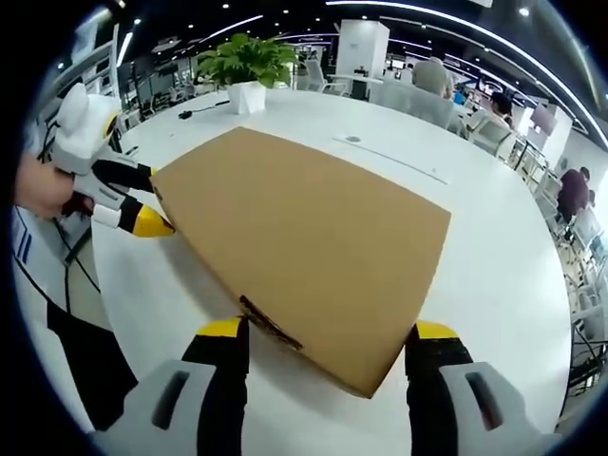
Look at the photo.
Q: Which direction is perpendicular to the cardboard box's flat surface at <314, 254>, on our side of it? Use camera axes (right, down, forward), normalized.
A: (-0.04, -0.64, -0.77)
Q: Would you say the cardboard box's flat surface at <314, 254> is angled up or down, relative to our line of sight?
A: up
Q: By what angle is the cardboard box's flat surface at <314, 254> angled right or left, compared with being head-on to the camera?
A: 0°
